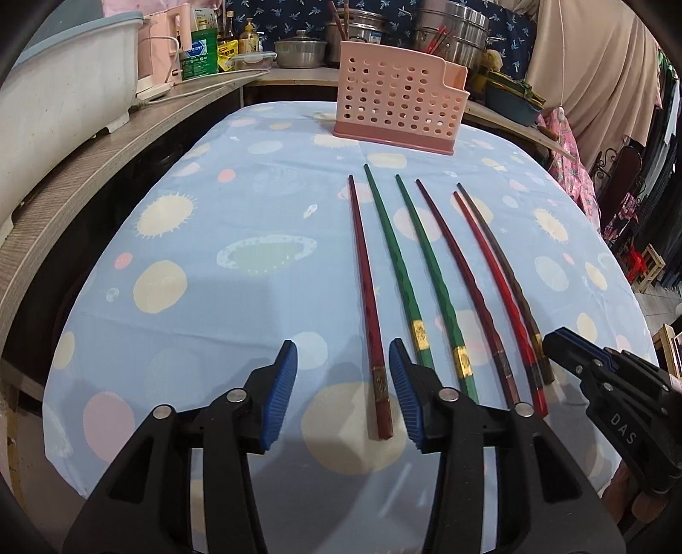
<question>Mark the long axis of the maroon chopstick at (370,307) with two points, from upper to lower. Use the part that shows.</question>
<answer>(350,175) and (385,439)</answer>
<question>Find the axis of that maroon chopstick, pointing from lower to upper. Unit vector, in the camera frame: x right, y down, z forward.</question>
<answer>[-0.05, -0.79, 0.62]</answer>
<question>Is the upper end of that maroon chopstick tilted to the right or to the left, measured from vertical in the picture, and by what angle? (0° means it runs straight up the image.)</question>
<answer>To the left by 8°.</answer>
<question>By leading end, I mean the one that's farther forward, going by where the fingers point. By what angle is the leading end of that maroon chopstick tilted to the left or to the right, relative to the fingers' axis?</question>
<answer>To the left by 4°.</answer>
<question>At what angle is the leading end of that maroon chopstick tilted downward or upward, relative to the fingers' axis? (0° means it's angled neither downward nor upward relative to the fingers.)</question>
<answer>Upward by 36°.</answer>
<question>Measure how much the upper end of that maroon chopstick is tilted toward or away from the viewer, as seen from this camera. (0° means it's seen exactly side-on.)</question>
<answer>Away from the viewer by 41°.</answer>
